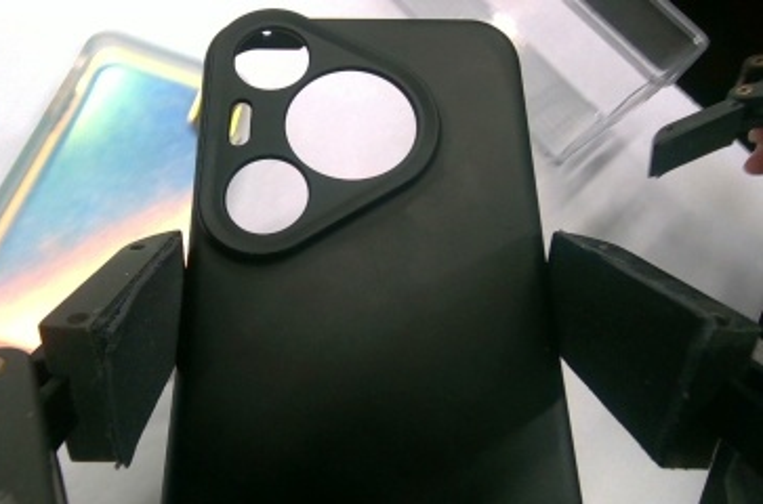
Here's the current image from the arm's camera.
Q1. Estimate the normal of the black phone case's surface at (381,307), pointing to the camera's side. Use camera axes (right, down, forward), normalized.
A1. (0.10, -0.22, -0.97)

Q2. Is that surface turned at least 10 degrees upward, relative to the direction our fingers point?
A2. yes

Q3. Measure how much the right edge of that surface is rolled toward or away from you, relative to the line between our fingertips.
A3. 2 degrees toward me

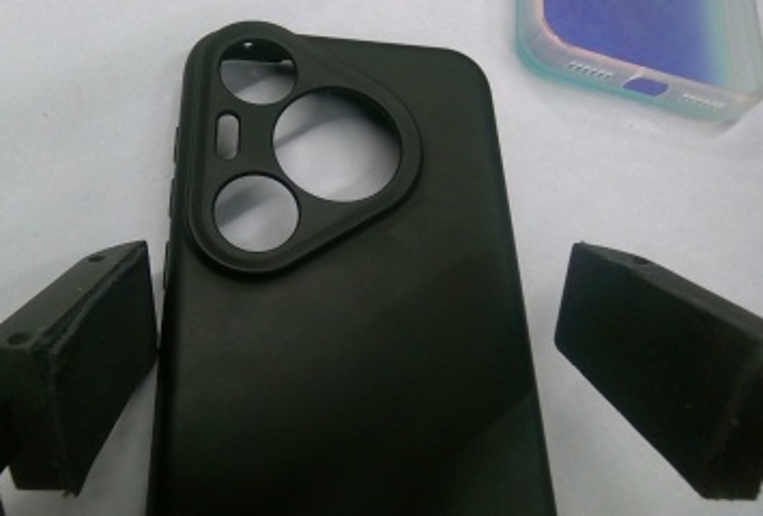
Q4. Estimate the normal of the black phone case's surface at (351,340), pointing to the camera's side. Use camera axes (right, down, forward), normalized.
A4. (0.23, -0.24, -0.94)

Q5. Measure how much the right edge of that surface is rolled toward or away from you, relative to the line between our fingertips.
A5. 4 degrees away from me

